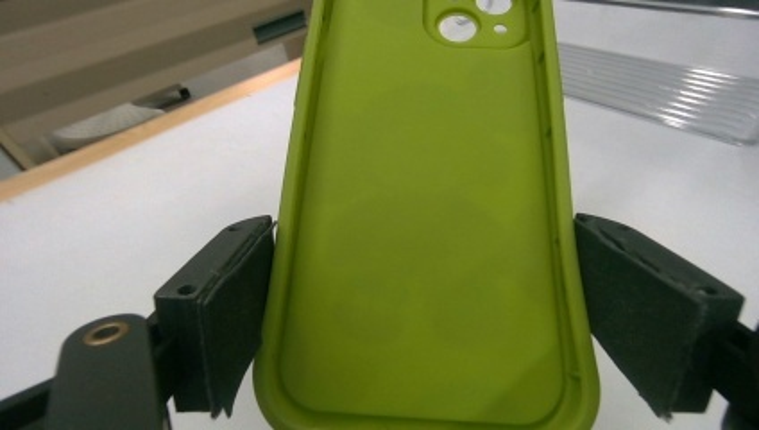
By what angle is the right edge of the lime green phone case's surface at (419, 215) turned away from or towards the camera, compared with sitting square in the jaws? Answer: Towards the camera by 3°
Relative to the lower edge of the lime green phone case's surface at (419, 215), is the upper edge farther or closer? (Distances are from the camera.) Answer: Farther
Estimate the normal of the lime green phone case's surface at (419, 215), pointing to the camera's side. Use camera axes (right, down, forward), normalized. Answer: (-0.06, -0.32, -0.95)
